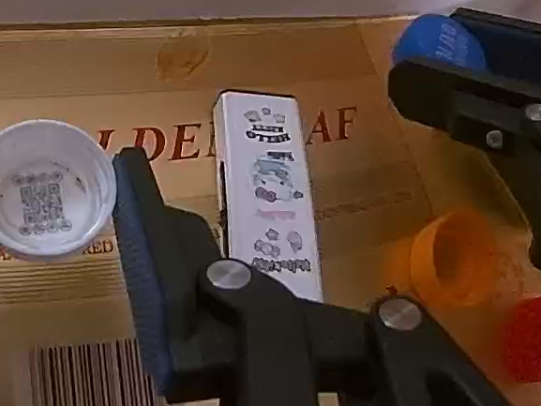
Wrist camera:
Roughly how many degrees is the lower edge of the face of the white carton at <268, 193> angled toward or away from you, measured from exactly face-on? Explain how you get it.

Normal (right, down, forward): x=0.40, y=-0.39, z=-0.83
Result: toward me by 26°

